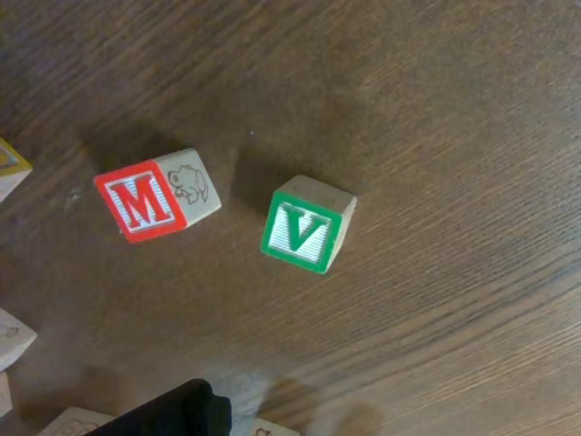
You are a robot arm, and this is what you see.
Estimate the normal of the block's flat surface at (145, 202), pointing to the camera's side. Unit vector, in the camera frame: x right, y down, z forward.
(-0.31, 0.30, -0.90)
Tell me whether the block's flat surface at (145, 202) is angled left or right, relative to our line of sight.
Left.
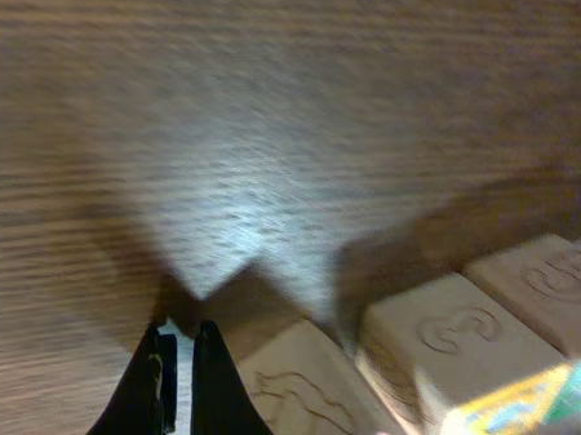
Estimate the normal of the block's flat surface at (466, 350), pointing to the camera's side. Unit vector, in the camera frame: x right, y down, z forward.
(-0.04, -0.77, -0.64)
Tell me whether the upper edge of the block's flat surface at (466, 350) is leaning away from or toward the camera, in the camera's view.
Away.
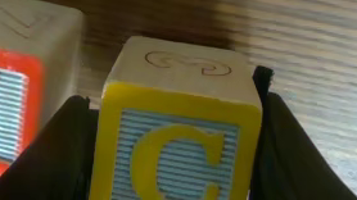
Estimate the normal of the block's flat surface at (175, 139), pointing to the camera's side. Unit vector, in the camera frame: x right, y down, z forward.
(0.02, 0.33, -0.95)
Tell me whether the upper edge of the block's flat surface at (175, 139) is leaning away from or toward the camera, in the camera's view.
Toward.
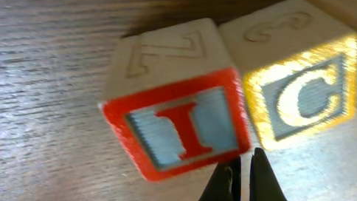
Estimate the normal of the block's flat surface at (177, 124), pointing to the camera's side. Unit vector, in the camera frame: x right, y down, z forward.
(0.02, 0.61, -0.80)
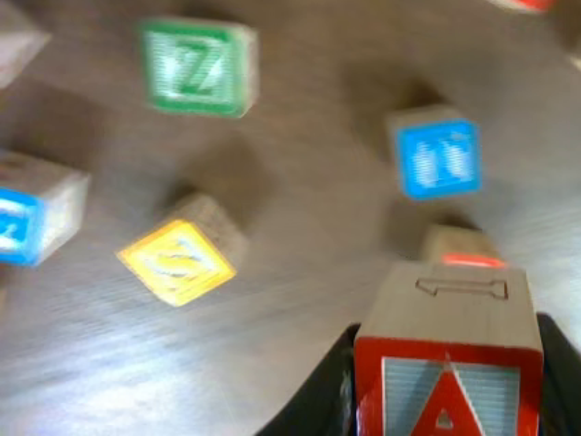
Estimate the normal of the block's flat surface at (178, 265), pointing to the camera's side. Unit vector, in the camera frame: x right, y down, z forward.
(-0.12, 0.44, -0.89)
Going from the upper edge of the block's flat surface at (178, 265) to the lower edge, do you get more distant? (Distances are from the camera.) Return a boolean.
True
